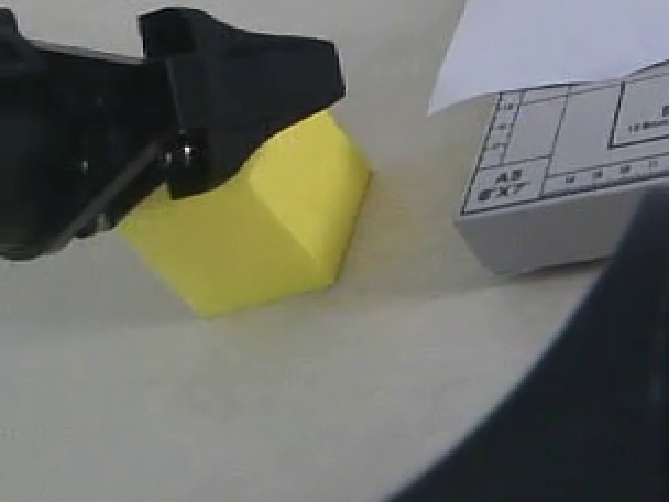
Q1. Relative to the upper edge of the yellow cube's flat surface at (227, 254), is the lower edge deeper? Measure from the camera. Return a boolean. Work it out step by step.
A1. Normal (right, down, forward): (-0.18, 0.79, -0.58)
Result: true

